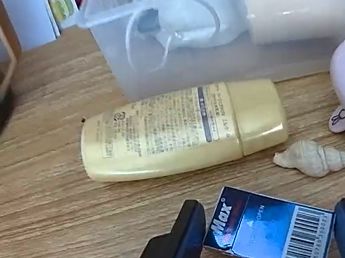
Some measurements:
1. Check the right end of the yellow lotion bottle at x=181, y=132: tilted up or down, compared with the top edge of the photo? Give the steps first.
Ends: right x=283, y=103; left x=81, y=162
Result: Up.
